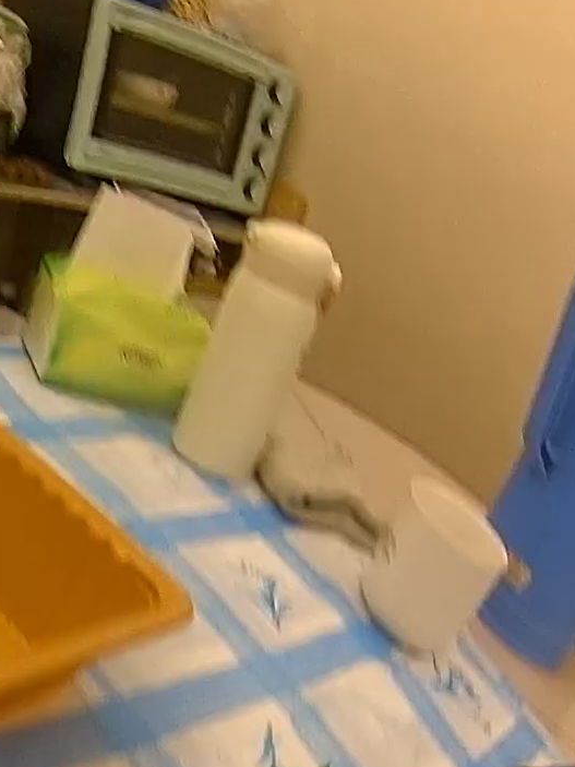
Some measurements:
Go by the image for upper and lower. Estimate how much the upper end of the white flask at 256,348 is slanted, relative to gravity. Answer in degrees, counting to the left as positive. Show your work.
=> Ends: upper 300,226; lower 204,469
Axis, lower to upper (right, down, forward): x=0.43, y=-0.86, z=-0.28
Up: x=0.42, y=-0.86, z=-0.27
Result: 0
